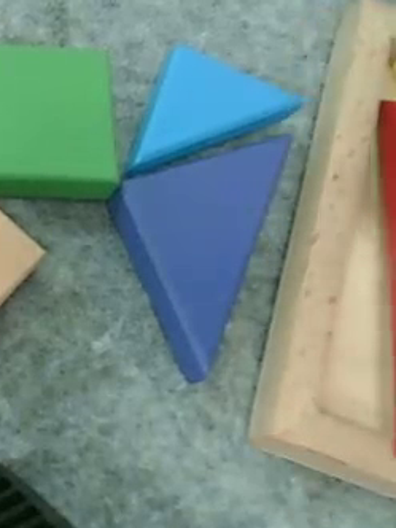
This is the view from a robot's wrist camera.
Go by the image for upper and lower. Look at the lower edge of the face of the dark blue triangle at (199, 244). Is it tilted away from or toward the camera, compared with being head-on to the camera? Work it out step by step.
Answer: Normal (right, down, forward): [0.45, -0.37, -0.81]
Result: Toward the camera
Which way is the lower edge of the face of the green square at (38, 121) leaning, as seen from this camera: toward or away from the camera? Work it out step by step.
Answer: Normal (right, down, forward): [0.44, -0.38, -0.81]
Result: Toward the camera
